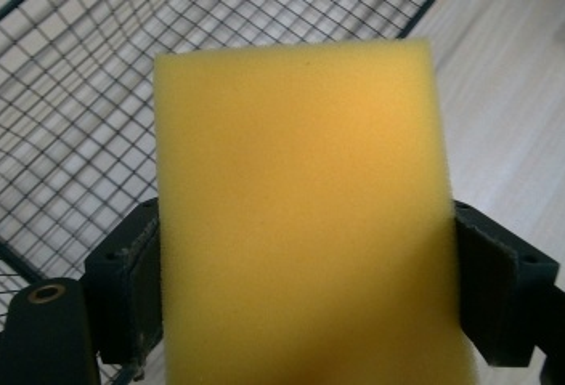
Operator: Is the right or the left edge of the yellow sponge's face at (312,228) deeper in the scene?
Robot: Right
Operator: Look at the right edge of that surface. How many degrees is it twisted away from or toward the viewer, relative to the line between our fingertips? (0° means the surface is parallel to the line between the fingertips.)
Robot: 2° away
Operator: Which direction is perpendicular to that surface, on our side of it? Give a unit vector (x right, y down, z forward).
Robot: (0.07, -0.05, -1.00)
